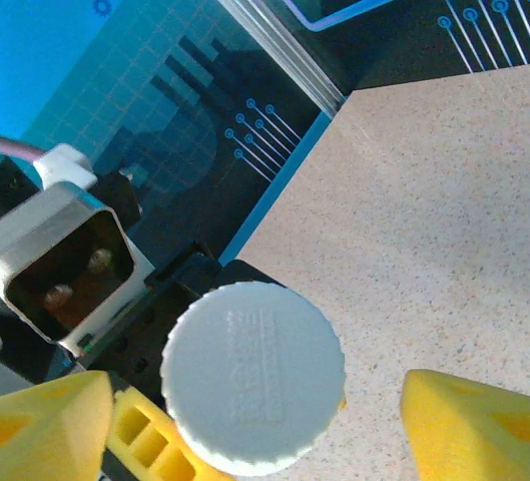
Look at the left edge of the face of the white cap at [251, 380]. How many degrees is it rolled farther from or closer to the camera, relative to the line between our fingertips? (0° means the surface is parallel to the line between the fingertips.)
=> 1 degree closer.
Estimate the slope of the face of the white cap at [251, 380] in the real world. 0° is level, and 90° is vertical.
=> 49 degrees.
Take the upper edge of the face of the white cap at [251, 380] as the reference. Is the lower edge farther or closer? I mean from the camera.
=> Closer.
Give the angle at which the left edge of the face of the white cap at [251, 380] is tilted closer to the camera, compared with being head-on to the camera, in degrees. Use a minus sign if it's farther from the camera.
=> 0
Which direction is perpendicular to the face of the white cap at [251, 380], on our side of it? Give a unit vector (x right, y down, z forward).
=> (0.03, -0.47, -0.88)
